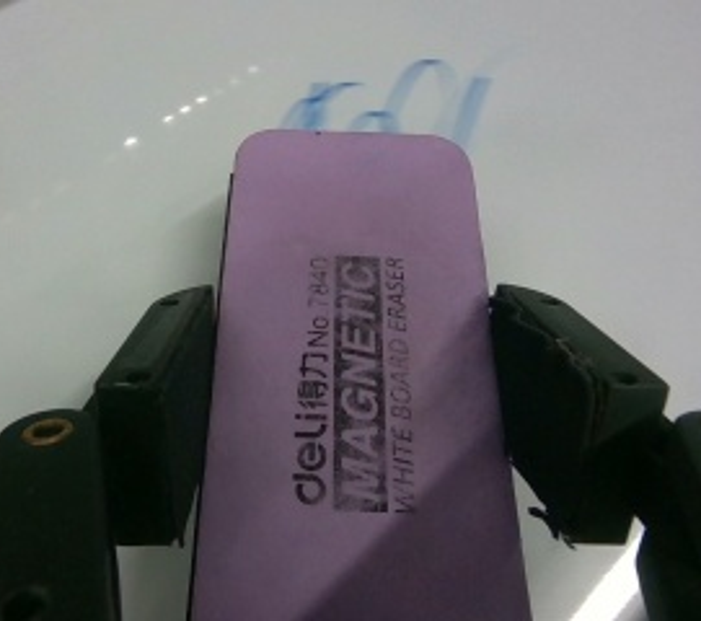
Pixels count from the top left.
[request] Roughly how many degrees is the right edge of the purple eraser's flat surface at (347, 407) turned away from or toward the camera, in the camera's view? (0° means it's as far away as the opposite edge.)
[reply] 6° away
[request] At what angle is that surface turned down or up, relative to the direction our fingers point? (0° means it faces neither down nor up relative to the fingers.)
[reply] 43° up
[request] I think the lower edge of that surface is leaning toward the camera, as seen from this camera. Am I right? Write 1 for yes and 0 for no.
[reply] 1
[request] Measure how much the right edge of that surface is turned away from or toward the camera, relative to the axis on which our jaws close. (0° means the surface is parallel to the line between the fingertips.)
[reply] 1° away
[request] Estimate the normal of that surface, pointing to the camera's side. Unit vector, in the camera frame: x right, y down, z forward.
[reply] x=0.10, y=-0.41, z=-0.91
